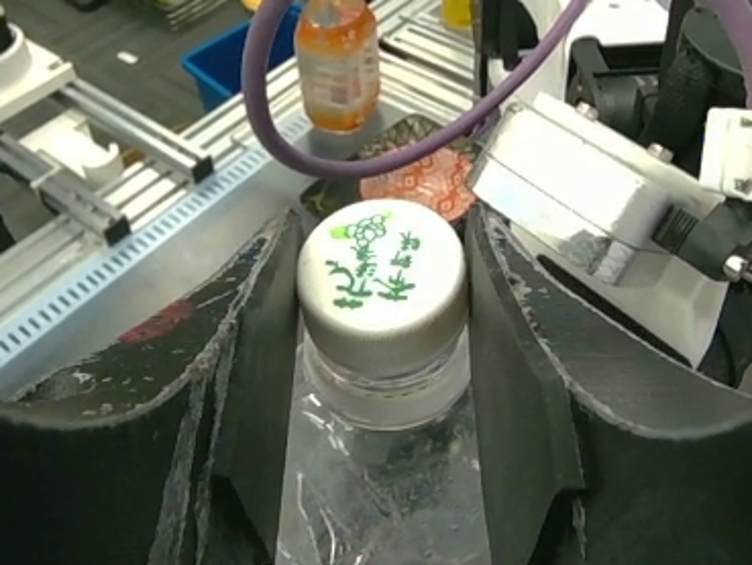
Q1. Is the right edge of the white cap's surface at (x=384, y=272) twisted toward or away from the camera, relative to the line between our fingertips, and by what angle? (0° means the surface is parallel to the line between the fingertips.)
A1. toward by 5°

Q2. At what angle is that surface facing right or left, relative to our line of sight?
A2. left by 7°

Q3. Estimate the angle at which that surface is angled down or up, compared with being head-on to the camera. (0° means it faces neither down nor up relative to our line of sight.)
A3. up by 33°

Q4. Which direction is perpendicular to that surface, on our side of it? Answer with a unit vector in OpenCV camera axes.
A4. x=-0.10, y=-0.54, z=-0.84

